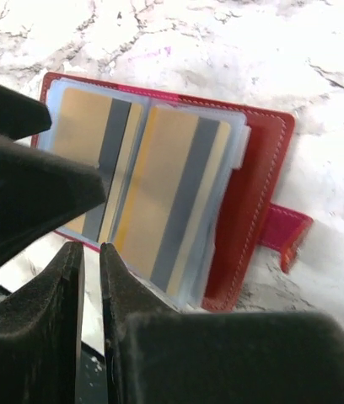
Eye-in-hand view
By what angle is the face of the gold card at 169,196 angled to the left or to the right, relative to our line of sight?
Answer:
40° to the left
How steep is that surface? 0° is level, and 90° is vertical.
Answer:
17°
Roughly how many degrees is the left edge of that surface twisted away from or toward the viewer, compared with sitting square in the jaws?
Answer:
50° away from the viewer
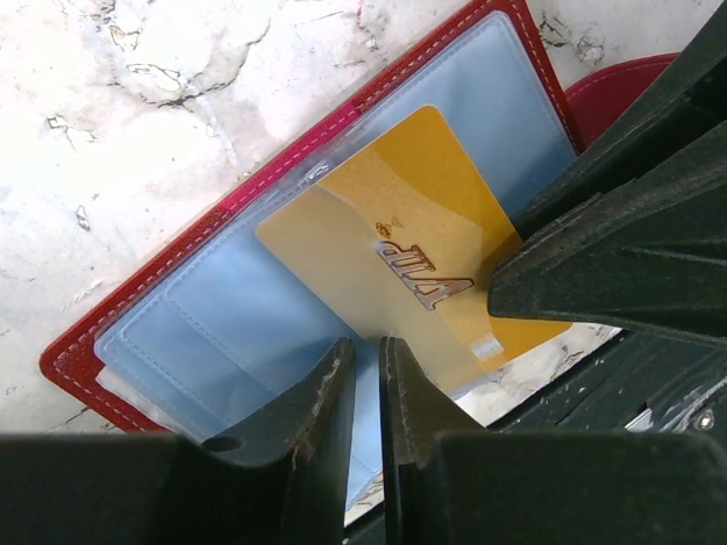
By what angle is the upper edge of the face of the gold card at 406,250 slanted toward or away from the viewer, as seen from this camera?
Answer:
31° toward the viewer
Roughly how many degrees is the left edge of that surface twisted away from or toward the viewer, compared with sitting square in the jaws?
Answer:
4° toward the viewer
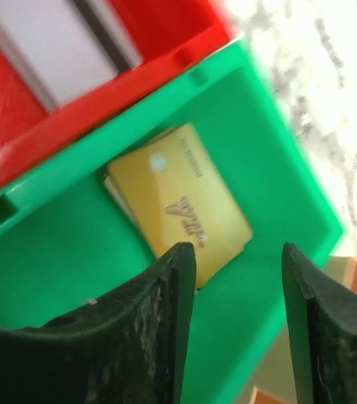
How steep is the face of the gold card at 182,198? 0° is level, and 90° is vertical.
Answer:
4°
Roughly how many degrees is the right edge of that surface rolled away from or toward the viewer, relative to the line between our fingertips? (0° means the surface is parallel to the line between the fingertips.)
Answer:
37° away from the viewer
